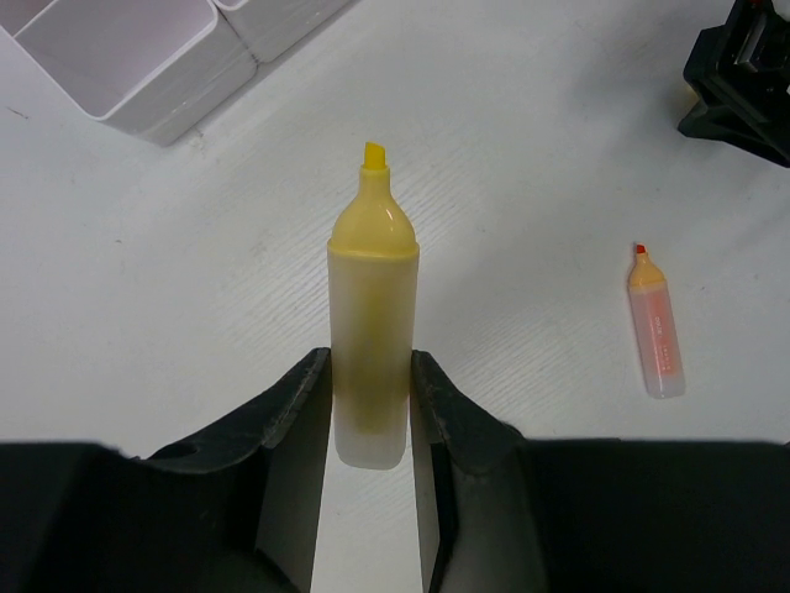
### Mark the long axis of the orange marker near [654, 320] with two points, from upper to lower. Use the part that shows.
[639, 244] and [668, 397]

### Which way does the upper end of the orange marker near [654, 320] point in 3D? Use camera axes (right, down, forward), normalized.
(-0.23, -0.97, -0.06)

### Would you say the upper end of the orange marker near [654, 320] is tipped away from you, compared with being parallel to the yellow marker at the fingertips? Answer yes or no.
Yes.

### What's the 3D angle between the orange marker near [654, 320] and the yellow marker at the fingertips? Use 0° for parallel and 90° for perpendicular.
28 degrees.

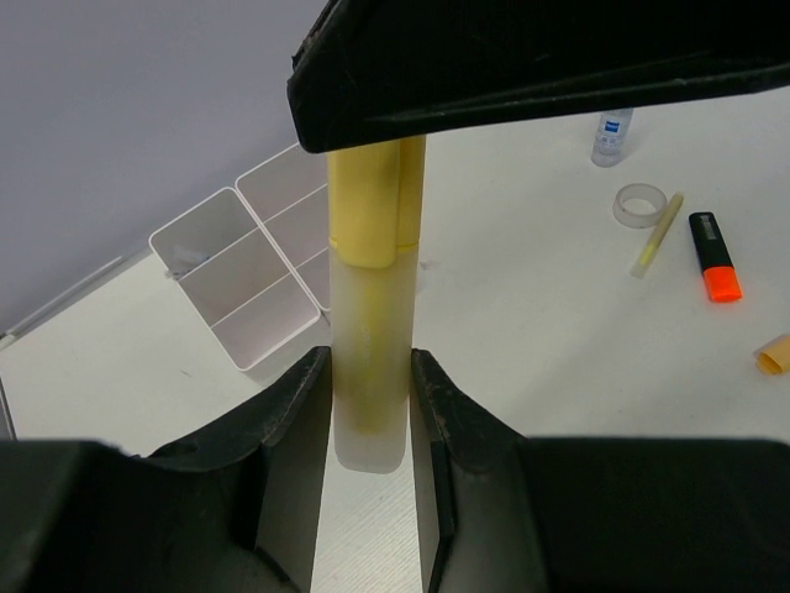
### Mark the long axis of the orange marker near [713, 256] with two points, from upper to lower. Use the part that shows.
[698, 211] and [727, 302]

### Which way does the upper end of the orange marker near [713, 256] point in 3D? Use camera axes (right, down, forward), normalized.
(0.06, -0.86, 0.50)

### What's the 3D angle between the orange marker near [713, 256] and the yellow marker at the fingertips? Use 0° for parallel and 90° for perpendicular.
62 degrees.

